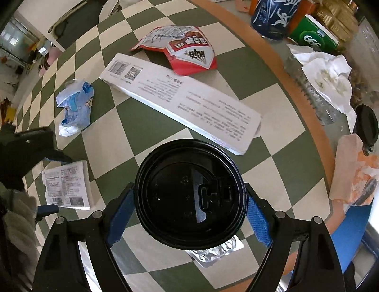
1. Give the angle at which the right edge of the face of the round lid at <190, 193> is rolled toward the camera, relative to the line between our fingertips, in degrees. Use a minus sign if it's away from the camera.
3
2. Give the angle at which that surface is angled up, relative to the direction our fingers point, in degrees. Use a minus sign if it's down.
30
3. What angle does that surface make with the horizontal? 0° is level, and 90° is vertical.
9 degrees
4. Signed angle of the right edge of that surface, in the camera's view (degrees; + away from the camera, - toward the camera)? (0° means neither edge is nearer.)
-2
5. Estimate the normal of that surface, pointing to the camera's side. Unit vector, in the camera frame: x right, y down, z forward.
x=-0.04, y=-0.27, z=-0.96
